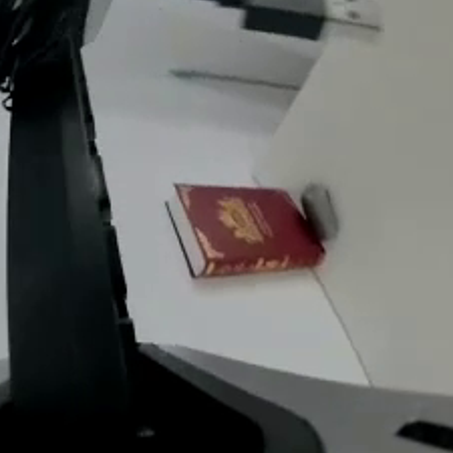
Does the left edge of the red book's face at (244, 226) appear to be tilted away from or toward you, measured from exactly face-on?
Toward me
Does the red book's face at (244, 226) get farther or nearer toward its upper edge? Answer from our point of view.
Farther
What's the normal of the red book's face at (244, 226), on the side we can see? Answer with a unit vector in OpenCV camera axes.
(0.46, -0.61, -0.65)
